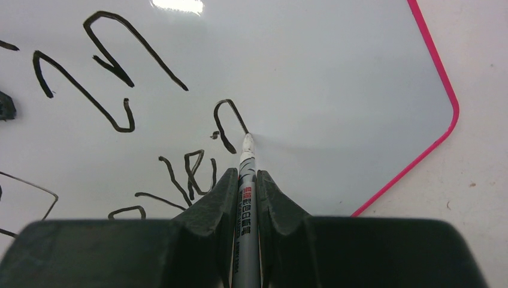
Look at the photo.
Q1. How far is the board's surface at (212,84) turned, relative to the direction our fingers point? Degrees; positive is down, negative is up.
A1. -28

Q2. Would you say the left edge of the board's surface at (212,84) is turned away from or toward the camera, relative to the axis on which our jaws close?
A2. Toward

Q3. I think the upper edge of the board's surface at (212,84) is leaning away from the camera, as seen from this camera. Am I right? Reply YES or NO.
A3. NO

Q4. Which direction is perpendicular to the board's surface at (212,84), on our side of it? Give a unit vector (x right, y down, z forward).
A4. [0.25, 0.36, -0.90]

